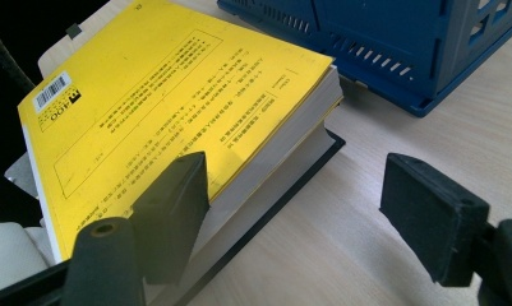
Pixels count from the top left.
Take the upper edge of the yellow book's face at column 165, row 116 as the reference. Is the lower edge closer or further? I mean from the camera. closer
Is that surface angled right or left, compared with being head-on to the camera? left
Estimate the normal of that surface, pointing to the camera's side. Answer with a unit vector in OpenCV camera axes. [-0.41, -0.48, -0.78]
